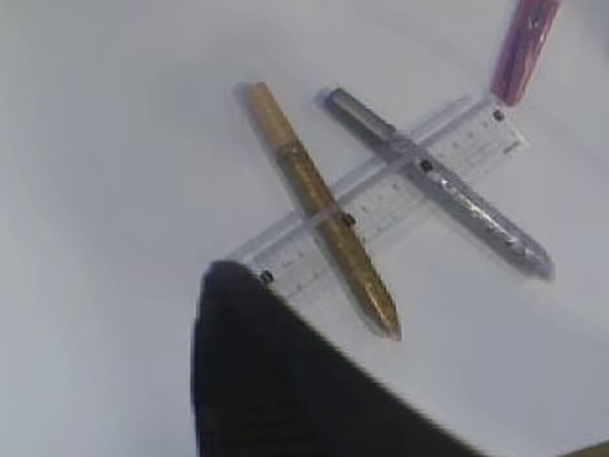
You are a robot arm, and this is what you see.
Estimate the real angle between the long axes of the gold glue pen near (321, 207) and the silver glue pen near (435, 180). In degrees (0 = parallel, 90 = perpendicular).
24°
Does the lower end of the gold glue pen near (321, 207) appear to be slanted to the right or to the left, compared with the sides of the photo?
right
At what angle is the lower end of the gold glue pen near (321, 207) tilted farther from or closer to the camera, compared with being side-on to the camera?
0°
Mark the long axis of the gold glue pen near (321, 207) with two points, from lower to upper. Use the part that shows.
(395, 339) and (252, 86)
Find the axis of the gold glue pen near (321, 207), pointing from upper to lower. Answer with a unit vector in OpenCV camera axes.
x=0.46, y=0.89, z=0.01
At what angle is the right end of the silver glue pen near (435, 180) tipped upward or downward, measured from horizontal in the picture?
39° down
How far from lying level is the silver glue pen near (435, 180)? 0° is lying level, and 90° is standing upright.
0°
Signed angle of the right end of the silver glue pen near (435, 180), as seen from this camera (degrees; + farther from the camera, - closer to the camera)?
15
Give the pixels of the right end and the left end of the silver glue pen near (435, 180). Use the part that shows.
(555, 276) and (328, 93)
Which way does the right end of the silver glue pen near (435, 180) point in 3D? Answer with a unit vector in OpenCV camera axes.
x=0.74, y=0.64, z=0.19
